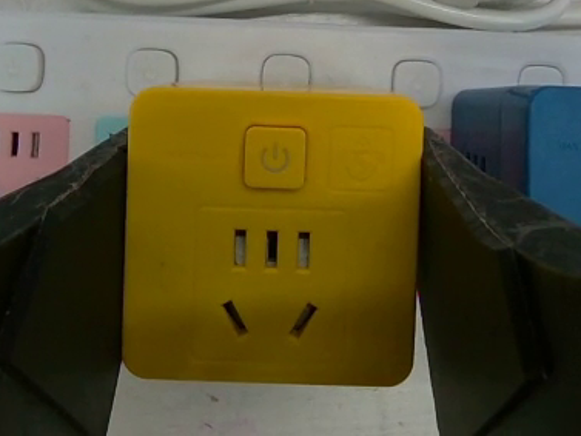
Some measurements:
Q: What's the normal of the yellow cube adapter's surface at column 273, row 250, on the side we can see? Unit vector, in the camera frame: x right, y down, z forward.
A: [0.01, 0.23, -0.97]
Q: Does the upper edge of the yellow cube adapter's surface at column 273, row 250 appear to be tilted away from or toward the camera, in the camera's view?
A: toward
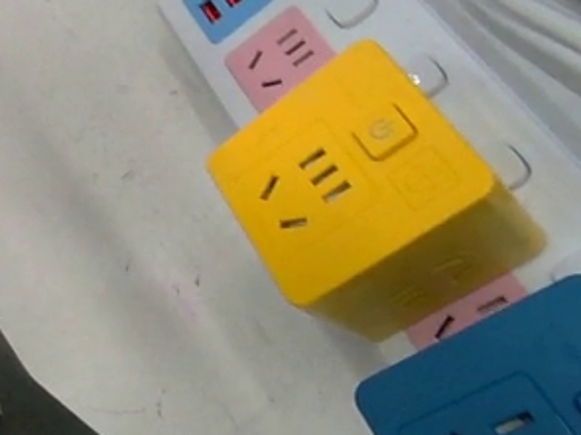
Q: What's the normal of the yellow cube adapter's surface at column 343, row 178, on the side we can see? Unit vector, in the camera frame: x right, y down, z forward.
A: [-0.39, -0.28, -0.88]
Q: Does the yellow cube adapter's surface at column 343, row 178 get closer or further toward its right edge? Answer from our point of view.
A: closer
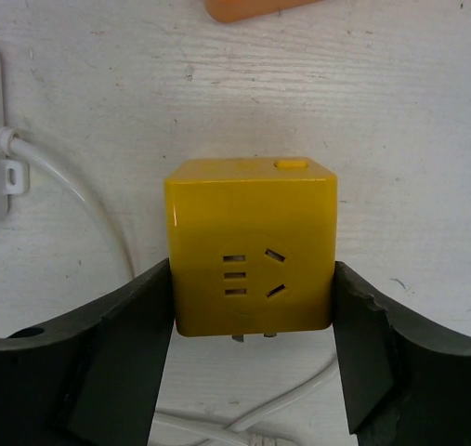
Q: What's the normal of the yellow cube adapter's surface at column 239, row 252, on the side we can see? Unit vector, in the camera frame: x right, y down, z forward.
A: [0.00, 0.27, -0.96]
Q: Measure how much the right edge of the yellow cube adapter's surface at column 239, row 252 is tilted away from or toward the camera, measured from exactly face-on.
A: 1 deg away
